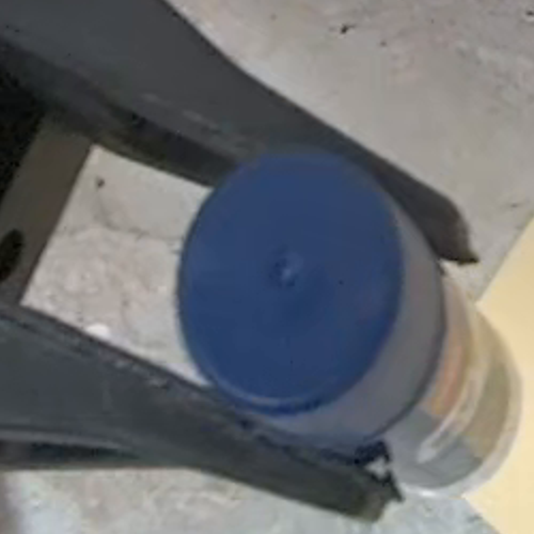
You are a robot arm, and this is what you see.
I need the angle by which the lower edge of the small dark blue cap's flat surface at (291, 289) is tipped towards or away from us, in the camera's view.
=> 0°
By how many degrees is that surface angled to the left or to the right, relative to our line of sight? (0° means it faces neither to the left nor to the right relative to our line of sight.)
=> left by 13°
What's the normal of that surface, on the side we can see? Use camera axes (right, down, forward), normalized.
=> (-0.25, -0.01, -0.97)
